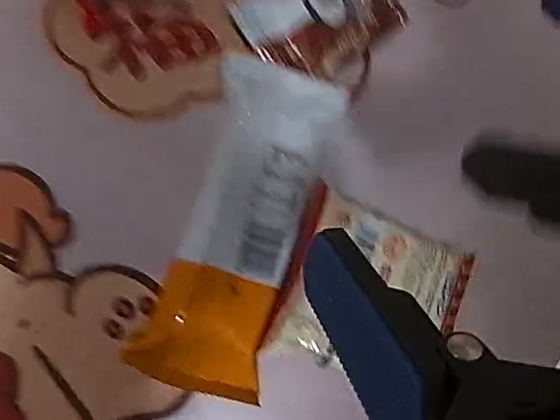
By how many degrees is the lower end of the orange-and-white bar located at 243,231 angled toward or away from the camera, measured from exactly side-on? 9 degrees toward
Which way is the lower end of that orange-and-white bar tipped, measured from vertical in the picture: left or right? left
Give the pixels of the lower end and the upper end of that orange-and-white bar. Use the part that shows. 182,391 and 292,67
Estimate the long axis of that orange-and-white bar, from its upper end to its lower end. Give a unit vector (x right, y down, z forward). (-0.28, 0.94, -0.20)
